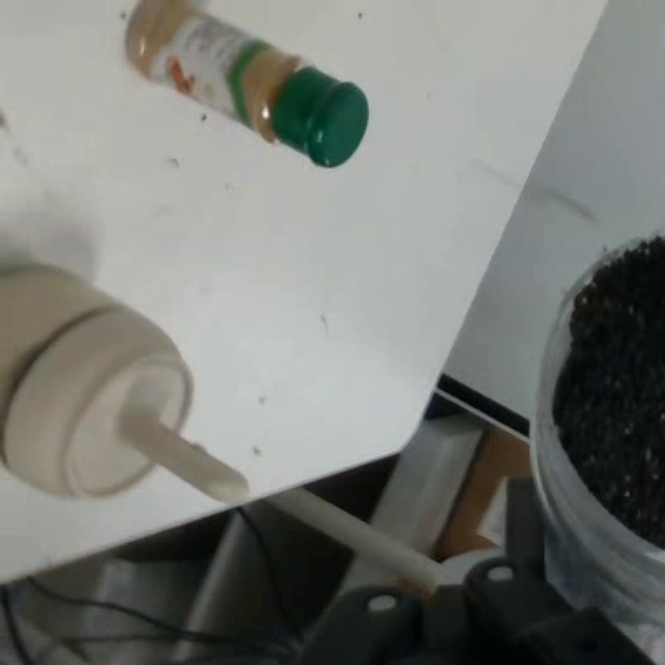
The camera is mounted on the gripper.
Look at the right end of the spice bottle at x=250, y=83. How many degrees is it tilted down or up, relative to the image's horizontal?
26° down

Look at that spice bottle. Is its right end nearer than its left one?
yep

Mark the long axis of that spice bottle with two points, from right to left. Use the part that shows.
x=362, y=137 and x=128, y=25

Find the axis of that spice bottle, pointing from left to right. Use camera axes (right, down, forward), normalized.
x=0.80, y=0.43, z=-0.43

